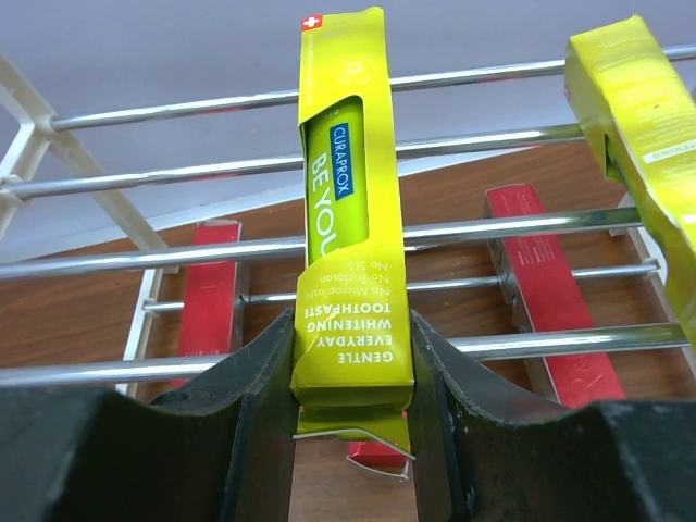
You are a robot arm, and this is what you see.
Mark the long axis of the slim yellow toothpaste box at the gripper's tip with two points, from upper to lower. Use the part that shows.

346,8 and 357,451

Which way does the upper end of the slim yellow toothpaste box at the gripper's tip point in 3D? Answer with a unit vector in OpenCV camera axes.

[-0.02, -0.89, 0.46]

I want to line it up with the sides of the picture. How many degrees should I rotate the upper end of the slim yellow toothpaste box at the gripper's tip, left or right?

Turn it right by 1 degree

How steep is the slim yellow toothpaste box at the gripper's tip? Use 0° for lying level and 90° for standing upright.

5 degrees

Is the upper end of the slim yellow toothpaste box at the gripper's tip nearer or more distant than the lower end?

More distant

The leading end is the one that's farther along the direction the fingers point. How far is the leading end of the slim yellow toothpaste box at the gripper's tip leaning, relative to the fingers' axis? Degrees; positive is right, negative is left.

-2

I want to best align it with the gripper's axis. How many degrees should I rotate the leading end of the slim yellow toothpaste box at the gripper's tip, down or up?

Turn it down by 13 degrees

